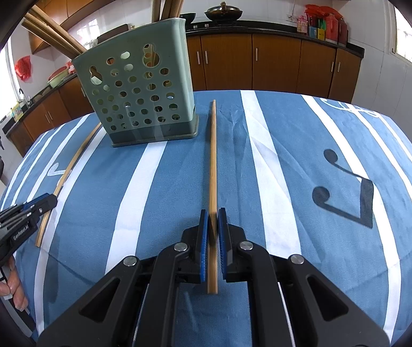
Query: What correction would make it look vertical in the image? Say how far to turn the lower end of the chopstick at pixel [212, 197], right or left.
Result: turn it 1 degree right
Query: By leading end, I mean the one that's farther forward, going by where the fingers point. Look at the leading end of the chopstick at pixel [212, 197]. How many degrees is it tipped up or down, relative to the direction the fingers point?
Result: 35 degrees up
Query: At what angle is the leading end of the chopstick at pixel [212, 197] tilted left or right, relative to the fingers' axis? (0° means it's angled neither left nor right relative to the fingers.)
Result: 0 degrees
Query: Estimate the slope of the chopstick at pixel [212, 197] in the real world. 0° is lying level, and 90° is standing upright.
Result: 0 degrees
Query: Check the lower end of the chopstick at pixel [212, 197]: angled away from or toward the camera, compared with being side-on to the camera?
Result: toward the camera
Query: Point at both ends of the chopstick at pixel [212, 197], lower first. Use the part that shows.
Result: [212, 293] and [213, 99]
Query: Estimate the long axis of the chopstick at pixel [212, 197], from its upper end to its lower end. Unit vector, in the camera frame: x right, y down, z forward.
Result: x=-0.04, y=0.76, z=-0.64
